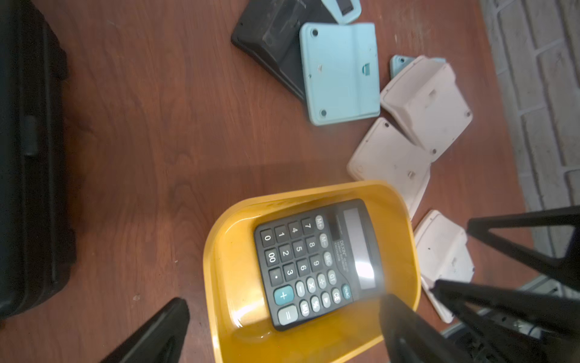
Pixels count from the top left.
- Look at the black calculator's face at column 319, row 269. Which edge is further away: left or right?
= the right edge
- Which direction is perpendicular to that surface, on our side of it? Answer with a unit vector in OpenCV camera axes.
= (0.27, -0.12, -0.96)
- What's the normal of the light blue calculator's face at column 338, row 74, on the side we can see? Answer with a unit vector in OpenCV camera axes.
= (0.31, 0.05, -0.95)
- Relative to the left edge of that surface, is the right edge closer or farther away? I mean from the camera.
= farther away
